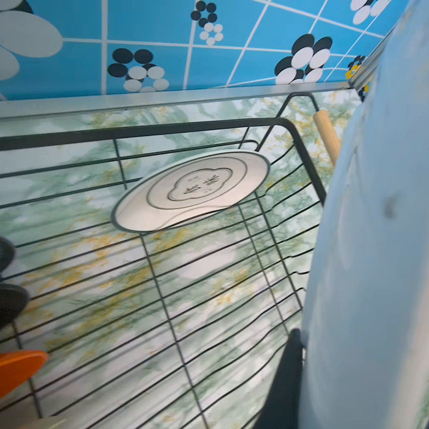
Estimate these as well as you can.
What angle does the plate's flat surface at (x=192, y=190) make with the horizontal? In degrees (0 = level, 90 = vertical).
82 deg

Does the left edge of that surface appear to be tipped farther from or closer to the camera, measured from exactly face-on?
closer to the camera

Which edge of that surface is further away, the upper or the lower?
the lower edge

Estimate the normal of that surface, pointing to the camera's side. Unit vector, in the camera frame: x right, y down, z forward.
[0.37, 0.87, -0.34]

